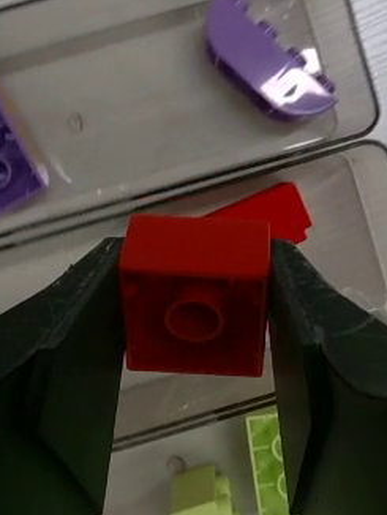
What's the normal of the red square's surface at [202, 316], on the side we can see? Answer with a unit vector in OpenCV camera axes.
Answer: (-0.06, 0.62, -0.79)
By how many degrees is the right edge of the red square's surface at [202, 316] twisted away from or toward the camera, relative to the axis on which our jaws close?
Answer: toward the camera by 1°
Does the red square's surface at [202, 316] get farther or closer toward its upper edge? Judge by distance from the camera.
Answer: closer
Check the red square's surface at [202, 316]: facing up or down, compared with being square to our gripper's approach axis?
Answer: up
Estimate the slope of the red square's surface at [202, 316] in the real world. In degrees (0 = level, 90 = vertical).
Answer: 30°
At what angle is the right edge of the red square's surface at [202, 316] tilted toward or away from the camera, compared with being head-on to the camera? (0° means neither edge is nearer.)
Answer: toward the camera by 3°
